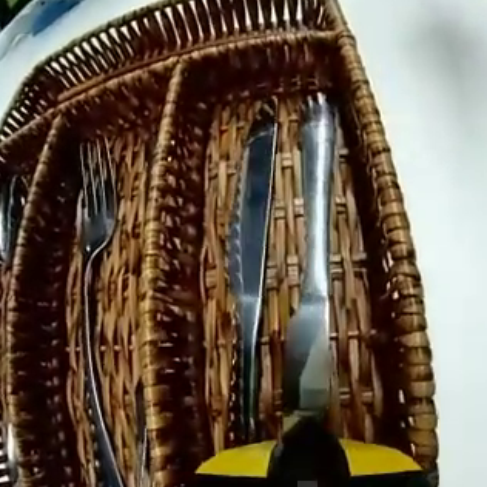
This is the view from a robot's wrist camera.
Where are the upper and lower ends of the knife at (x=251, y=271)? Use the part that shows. (x=263, y=103) and (x=247, y=441)
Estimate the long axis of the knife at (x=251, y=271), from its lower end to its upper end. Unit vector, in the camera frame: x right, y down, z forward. (0.05, -0.94, 0.35)
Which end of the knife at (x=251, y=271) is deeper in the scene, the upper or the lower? The upper end
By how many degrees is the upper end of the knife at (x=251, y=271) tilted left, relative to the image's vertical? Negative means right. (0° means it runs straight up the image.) -3
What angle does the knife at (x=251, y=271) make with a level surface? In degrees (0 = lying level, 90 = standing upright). 0°
